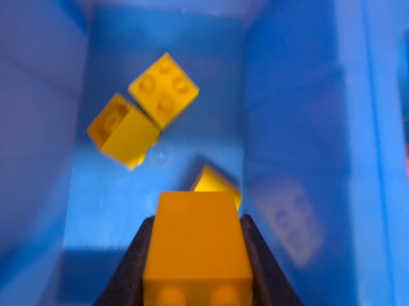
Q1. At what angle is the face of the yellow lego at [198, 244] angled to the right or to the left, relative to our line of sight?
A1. 3 deg right

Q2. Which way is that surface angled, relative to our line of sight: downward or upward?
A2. Up

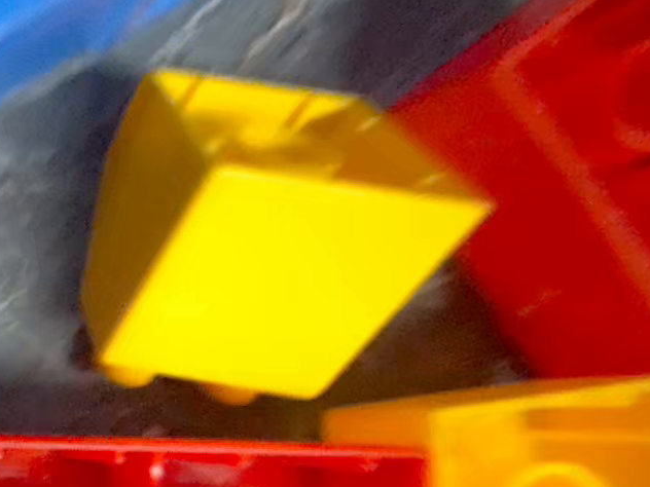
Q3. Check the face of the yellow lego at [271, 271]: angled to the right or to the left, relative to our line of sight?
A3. Right

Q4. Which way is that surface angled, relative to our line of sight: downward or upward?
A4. Down

